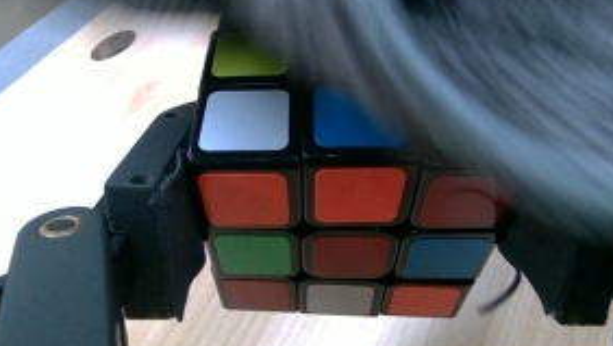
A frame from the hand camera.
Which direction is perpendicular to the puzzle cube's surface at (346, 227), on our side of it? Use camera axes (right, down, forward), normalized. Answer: (0.00, 0.70, -0.71)
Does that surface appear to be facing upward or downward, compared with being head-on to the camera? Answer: downward
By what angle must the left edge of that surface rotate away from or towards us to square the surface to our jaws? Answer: turn it towards us by 1°
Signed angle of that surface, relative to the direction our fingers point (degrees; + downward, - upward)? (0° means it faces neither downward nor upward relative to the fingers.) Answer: 21
